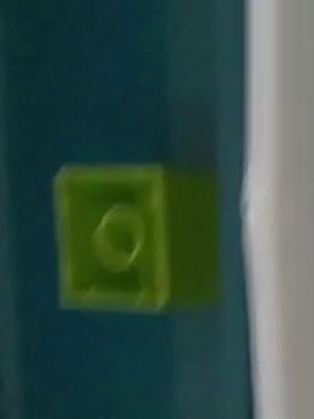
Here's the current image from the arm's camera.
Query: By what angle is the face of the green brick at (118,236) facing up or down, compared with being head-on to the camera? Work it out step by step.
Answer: Normal (right, down, forward): x=-0.70, y=0.05, z=-0.71
Result: Down by 6°
